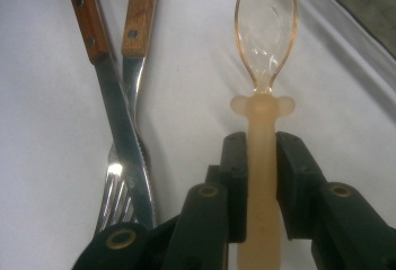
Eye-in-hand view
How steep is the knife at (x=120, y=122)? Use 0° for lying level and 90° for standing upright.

1 degree

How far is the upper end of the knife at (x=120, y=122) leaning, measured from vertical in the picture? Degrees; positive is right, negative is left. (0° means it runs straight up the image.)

-17

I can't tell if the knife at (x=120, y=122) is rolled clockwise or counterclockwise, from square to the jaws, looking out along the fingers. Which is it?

Counterclockwise

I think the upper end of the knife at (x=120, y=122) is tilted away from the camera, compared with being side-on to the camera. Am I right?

Yes

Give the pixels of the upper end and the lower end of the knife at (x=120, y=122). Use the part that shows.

(x=84, y=0) and (x=152, y=228)

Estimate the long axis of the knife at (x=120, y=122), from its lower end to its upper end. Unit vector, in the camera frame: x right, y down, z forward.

[-0.32, -0.92, 0.22]

